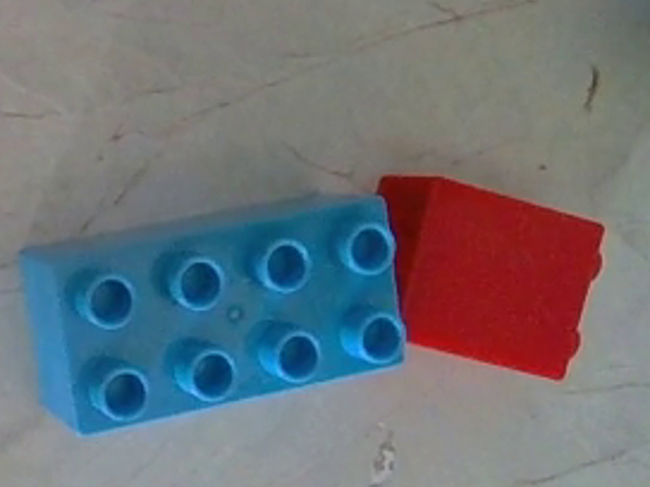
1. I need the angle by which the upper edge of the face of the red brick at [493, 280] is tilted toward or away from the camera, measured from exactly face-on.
toward the camera by 7°
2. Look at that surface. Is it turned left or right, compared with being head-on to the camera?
right
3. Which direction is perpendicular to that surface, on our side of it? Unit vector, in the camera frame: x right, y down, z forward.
(0.56, 0.06, -0.82)
